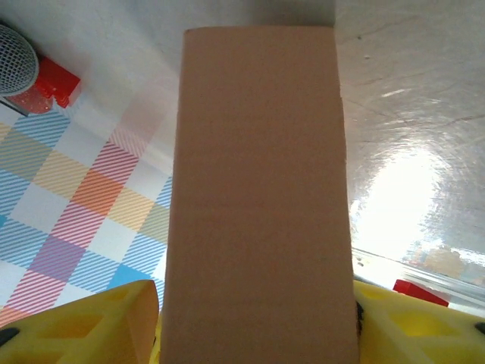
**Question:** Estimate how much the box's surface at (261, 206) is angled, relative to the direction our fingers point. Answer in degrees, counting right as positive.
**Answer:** -2

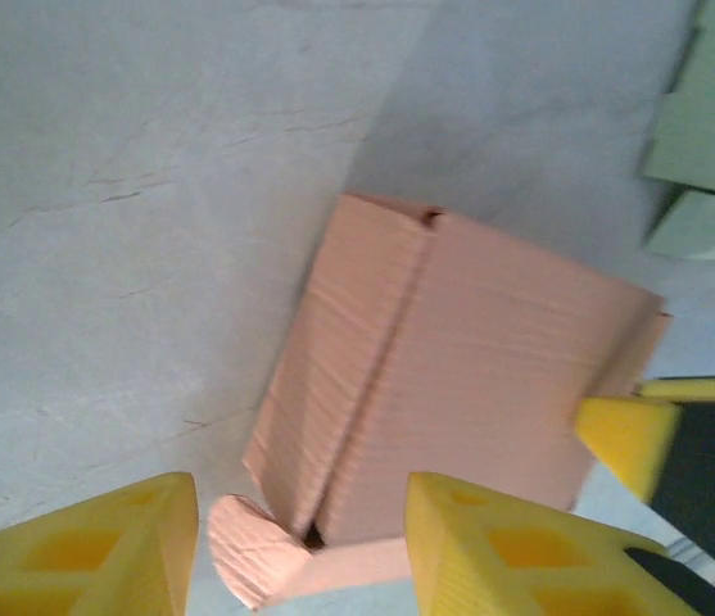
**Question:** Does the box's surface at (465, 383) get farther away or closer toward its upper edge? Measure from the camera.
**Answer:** closer

